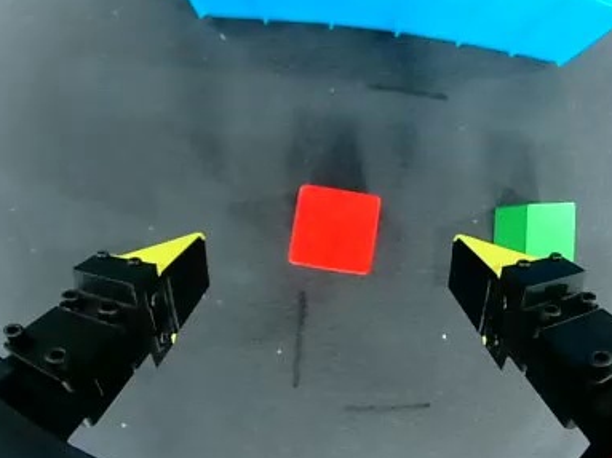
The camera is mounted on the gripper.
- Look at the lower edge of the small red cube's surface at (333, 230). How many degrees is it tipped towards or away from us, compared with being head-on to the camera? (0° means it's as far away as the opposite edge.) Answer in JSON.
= {"direction": "away", "degrees": 3}
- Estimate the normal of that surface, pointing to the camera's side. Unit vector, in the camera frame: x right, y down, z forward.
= (-0.04, 0.05, -1.00)
